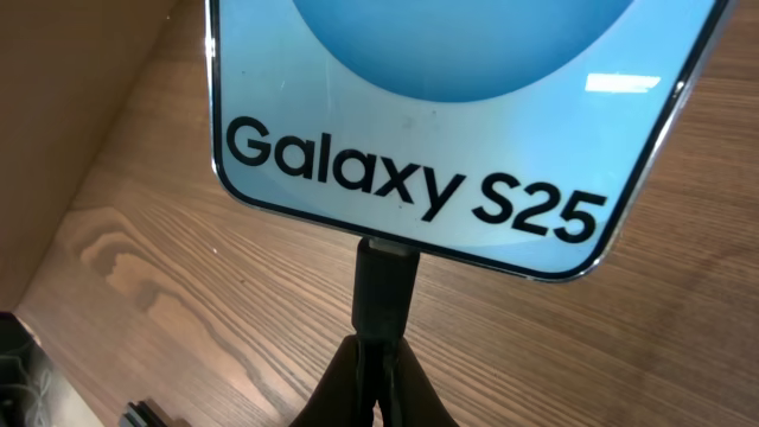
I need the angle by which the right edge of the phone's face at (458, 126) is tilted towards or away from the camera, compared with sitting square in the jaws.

11 degrees towards

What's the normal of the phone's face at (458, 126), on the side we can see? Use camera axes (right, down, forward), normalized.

[-0.18, 0.30, -0.94]

